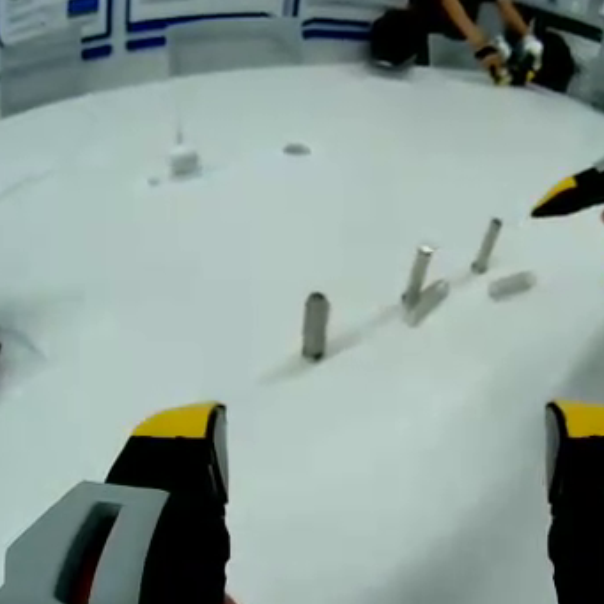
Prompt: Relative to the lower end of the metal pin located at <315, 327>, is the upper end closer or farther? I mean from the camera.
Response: Closer

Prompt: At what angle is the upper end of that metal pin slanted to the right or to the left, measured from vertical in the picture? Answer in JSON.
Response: {"direction": "right", "degrees": 5}

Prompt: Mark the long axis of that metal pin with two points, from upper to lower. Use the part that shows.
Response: <318, 293> and <312, 360>

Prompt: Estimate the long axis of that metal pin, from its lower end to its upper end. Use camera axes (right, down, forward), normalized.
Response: [0.04, -0.70, -0.71]

